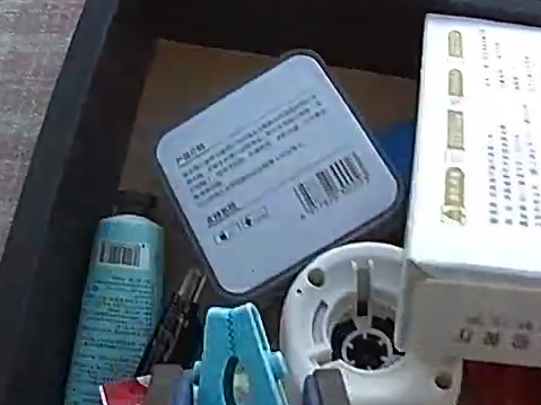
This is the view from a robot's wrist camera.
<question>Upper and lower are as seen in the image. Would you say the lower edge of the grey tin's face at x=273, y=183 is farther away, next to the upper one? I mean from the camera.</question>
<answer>nope</answer>
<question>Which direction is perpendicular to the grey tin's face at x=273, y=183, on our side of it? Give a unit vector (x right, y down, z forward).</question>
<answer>x=-0.19, y=-0.37, z=-0.91</answer>
